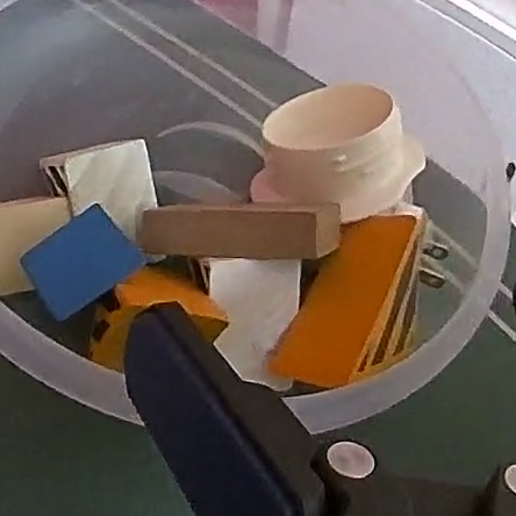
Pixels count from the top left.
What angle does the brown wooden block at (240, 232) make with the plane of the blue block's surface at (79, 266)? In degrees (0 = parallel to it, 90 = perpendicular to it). 9 deg.
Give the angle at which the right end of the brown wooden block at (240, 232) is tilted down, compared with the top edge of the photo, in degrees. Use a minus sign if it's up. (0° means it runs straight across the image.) 0
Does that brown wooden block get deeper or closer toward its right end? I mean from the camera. Closer.
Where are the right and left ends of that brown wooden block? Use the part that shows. (341, 231) and (138, 231)
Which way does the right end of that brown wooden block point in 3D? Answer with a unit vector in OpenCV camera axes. x=0.97, y=0.04, z=-0.22
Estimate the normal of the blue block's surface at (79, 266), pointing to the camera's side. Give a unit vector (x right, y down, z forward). x=-0.01, y=-0.52, z=-0.85
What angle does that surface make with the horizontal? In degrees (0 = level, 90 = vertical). 15 deg.
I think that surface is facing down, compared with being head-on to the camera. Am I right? No.
